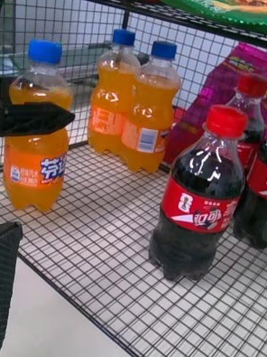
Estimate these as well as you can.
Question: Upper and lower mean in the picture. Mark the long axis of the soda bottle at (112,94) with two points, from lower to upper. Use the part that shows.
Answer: (100,152) and (125,29)

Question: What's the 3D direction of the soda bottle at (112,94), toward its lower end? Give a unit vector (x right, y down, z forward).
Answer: [-0.23, 0.93, 0.29]

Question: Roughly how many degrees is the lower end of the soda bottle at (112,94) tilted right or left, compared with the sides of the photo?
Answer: Left by 12 degrees.

